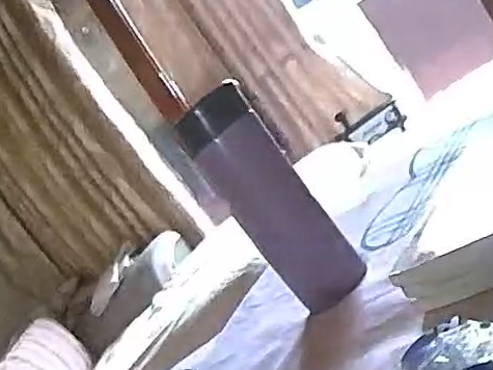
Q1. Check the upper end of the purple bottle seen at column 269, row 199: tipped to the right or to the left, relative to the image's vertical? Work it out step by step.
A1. Ends: upper column 200, row 98; lower column 343, row 297
Result: left

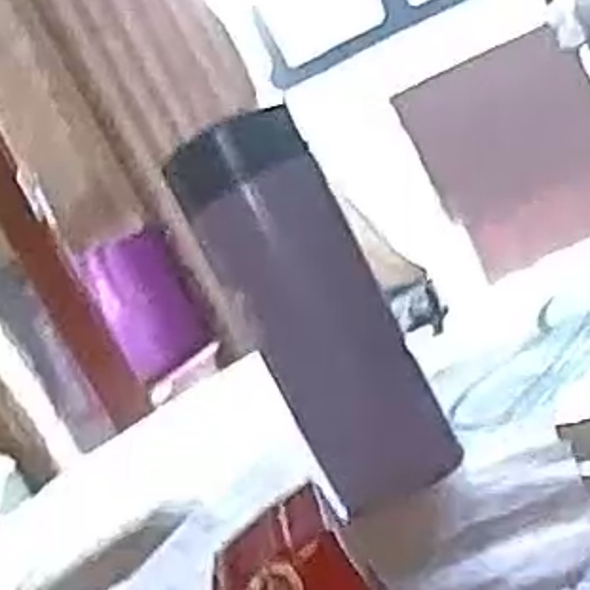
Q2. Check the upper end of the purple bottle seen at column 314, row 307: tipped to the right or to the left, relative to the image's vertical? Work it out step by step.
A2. Ends: upper column 225, row 120; lower column 409, row 495
Result: left

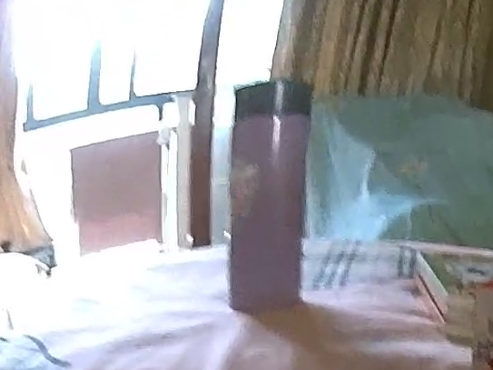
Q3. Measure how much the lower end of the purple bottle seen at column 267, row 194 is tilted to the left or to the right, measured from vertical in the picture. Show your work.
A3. Ends: lower column 262, row 312; upper column 278, row 79
Result: left by 4 degrees

